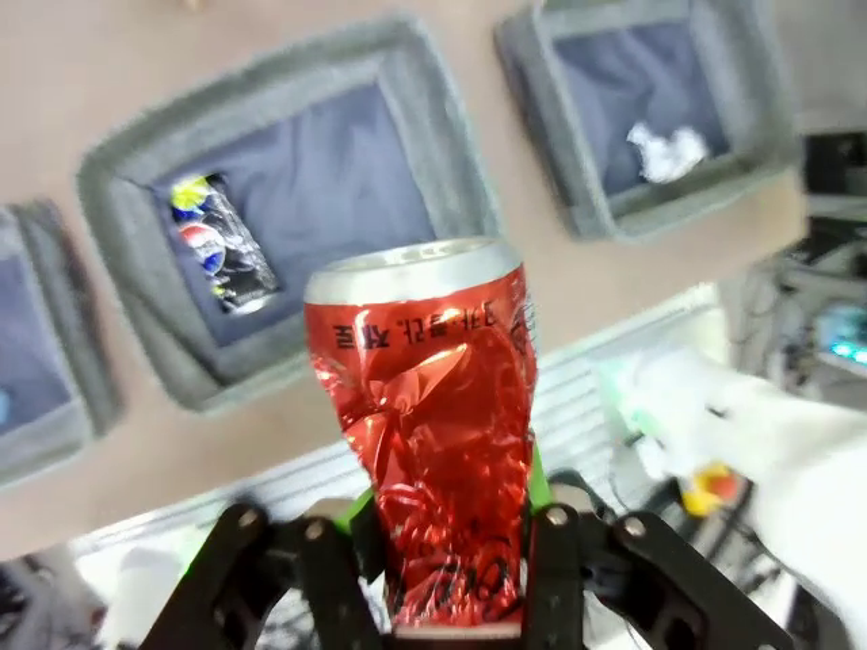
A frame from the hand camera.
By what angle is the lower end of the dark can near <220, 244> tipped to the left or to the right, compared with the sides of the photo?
31 deg right
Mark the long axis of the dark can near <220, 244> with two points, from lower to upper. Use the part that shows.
<260, 308> and <183, 178>
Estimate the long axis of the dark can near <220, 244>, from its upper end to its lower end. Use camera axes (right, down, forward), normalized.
[0.45, 0.83, 0.34]
